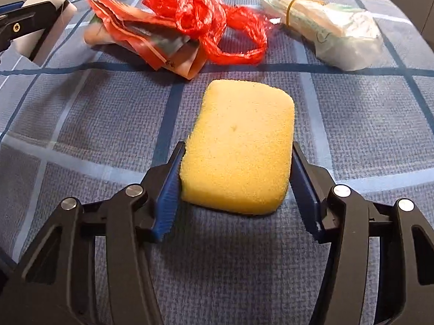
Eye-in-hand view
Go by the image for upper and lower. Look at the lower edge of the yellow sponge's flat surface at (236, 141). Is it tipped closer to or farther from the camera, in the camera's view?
Closer
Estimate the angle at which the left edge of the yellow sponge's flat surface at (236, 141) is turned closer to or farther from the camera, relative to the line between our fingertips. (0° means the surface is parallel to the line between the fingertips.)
Farther by 2 degrees
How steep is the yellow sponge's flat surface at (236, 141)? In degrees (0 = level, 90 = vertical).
3 degrees
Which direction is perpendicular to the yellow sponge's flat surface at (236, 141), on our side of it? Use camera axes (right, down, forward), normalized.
[-0.10, -0.37, -0.93]
